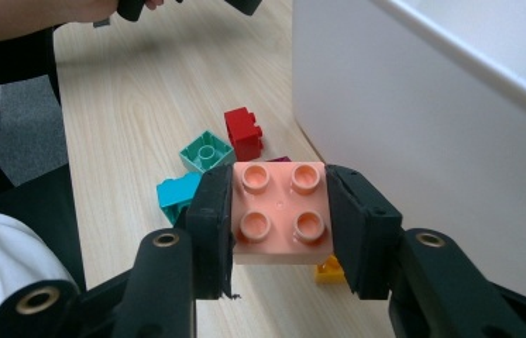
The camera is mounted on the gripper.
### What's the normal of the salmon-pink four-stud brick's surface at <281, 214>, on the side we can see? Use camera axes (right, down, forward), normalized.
(0.01, -0.43, -0.90)

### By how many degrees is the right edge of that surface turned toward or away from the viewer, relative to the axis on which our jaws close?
toward the viewer by 2°

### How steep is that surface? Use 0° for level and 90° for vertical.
9°

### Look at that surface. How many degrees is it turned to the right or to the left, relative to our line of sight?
to the right by 4°

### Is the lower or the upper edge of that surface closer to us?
the lower edge

